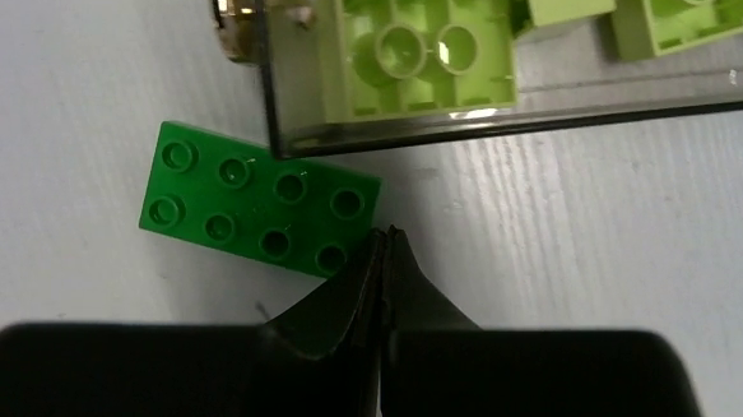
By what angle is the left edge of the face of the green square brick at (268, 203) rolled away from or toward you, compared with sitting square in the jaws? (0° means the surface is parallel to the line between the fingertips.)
1° toward me

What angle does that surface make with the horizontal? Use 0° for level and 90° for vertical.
1°

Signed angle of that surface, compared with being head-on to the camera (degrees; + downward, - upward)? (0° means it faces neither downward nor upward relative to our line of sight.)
9

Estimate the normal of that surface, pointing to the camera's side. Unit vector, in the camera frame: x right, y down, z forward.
x=-0.05, y=0.17, z=-0.98

